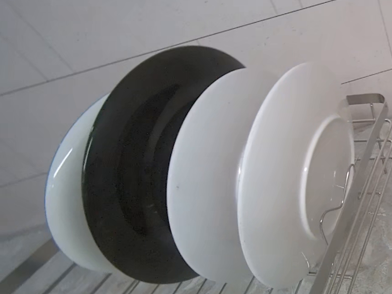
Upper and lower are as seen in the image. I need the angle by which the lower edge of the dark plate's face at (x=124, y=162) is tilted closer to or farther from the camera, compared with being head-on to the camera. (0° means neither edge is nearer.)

Farther by 6°

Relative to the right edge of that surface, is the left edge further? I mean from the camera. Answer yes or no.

No

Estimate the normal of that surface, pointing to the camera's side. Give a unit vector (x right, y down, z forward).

(0.50, 0.07, -0.87)

